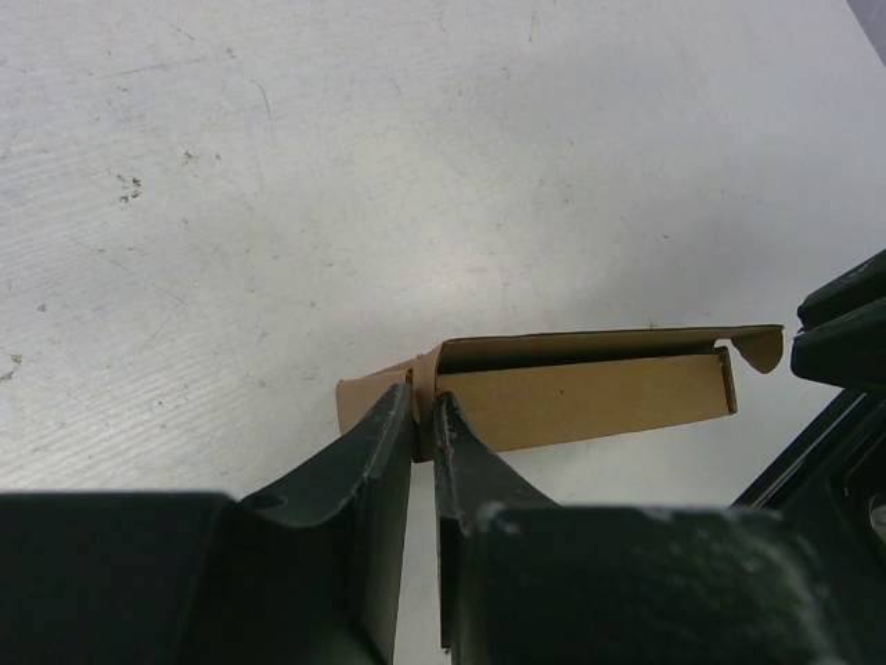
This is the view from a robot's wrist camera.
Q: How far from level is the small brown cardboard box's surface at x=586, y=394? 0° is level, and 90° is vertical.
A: 9 degrees.
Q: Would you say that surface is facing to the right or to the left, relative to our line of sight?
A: To the right.
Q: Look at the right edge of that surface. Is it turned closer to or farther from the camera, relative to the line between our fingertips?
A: Farther from the camera.
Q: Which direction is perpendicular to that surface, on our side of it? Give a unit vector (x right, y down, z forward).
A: [0.39, -0.10, -0.91]
